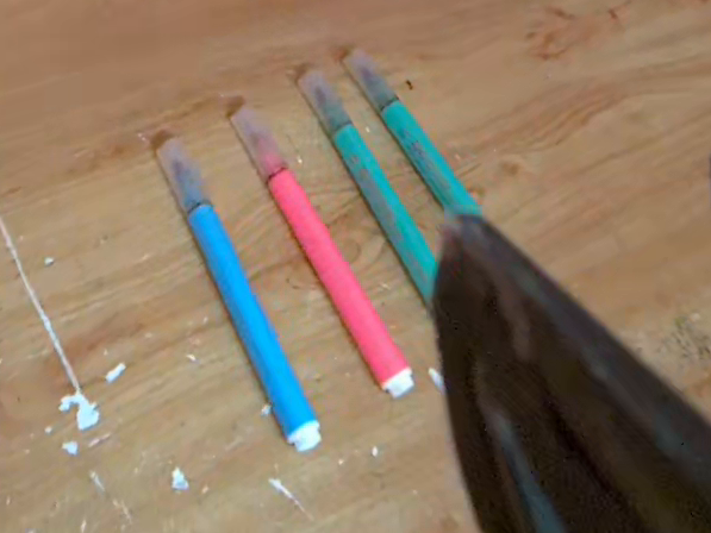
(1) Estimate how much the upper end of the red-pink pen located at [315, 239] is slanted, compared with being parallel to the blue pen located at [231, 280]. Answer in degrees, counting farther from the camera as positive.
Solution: -1
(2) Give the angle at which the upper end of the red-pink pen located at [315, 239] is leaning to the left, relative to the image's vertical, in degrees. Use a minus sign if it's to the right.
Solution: 30
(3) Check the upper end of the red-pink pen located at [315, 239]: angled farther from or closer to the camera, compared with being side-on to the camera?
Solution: Farther.
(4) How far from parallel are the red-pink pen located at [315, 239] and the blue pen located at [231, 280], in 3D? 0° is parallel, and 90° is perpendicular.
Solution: 2 degrees.
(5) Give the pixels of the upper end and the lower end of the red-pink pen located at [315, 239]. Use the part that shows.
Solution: [239, 110] and [404, 394]
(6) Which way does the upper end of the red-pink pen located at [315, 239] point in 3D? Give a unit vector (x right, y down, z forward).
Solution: [-0.51, -0.83, 0.21]
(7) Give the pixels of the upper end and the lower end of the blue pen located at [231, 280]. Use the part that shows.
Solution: [165, 138] and [310, 449]
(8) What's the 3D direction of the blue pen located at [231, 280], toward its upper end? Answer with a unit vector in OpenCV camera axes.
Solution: [-0.49, -0.84, 0.23]
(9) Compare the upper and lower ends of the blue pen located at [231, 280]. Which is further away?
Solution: Upper.
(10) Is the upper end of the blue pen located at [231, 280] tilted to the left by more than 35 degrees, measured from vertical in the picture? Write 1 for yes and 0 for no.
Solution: 0
